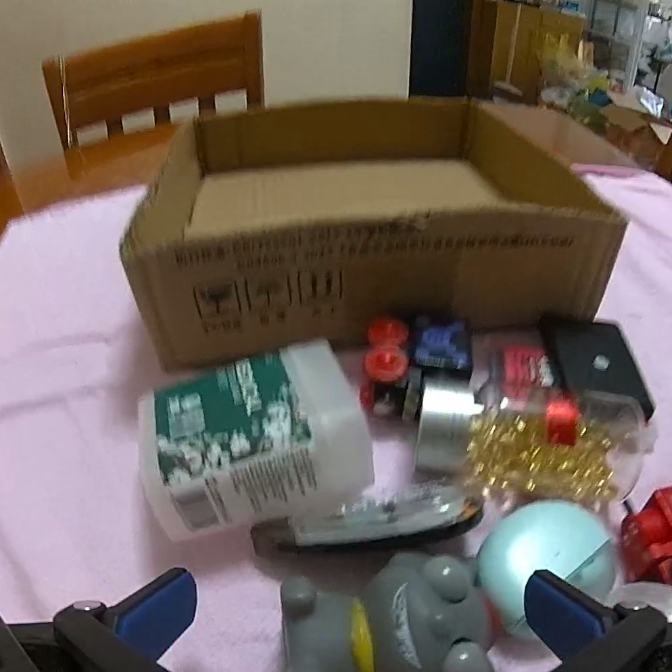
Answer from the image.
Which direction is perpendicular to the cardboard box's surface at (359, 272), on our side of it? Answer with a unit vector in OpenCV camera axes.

[0.16, 0.64, -0.75]

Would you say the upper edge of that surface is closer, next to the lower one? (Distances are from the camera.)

Yes.

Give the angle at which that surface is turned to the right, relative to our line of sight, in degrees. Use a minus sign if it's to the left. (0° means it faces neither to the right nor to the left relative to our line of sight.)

13

